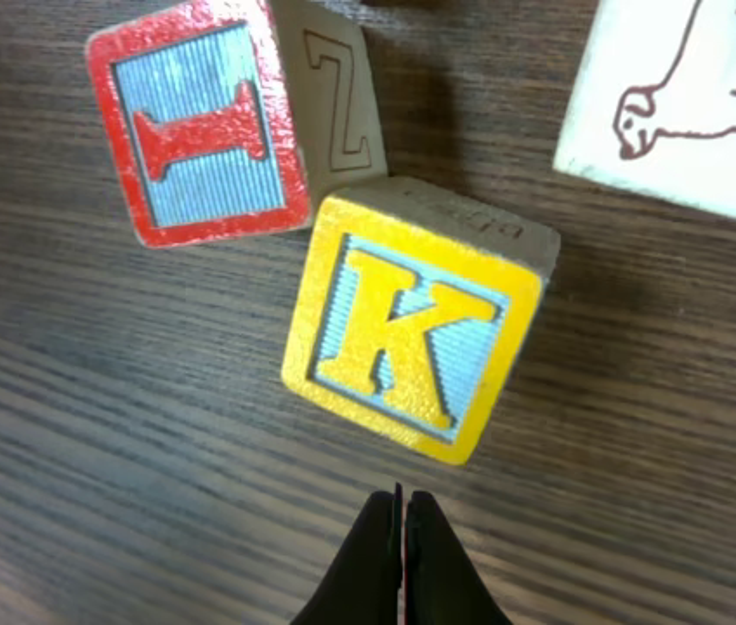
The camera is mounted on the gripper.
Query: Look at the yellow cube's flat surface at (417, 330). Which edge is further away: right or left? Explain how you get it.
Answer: Normal (right, down, forward): (-0.37, 0.29, -0.88)
Result: Left.
